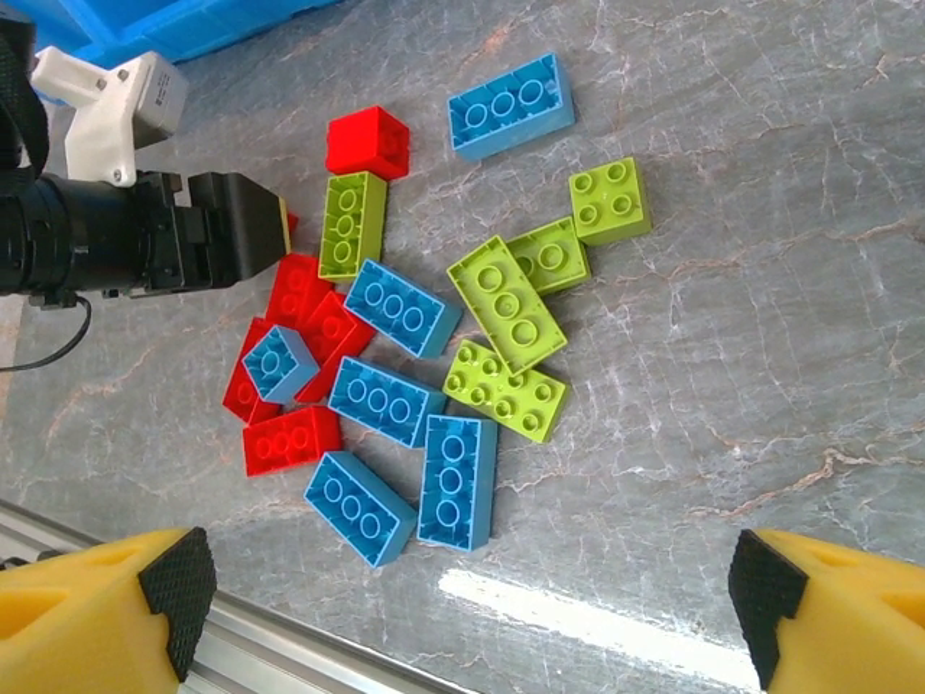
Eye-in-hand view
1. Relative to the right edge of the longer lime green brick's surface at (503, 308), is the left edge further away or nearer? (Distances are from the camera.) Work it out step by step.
Normal (right, down, forward): x=-0.39, y=-0.03, z=-0.92
Result: further away
